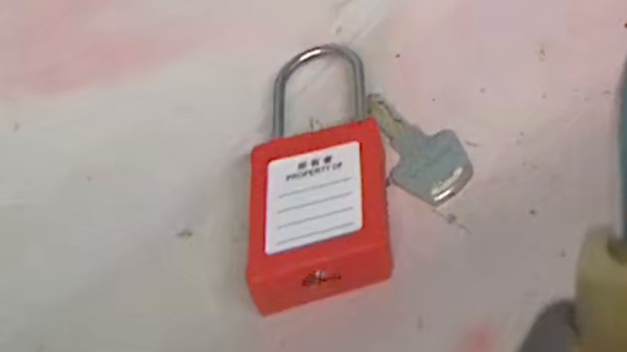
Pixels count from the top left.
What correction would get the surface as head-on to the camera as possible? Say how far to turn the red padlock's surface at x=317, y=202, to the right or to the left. Turn it to the right by 14 deg
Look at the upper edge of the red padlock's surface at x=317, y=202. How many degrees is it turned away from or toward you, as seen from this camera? Away from me by 33 deg
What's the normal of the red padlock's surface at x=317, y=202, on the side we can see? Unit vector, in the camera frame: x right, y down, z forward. (-0.21, -0.55, -0.81)
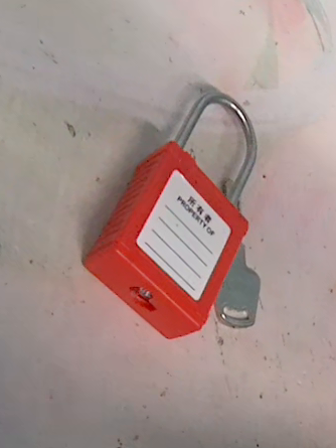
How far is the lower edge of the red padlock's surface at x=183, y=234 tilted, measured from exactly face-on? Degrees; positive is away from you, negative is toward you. -20
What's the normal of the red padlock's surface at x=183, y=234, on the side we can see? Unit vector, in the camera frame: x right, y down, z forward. (0.56, -0.28, -0.78)
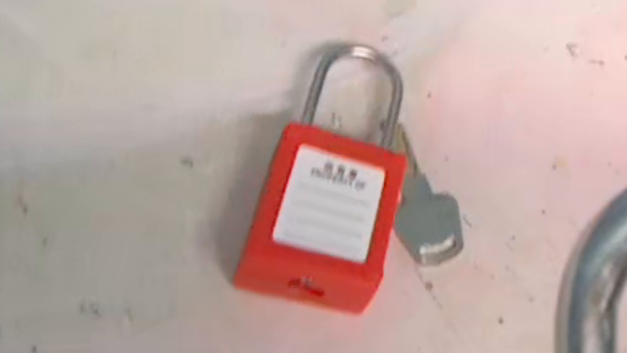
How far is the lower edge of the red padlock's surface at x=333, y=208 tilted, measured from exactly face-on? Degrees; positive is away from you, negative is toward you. -27
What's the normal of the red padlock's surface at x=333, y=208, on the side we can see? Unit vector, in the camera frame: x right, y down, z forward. (0.21, -0.47, -0.86)
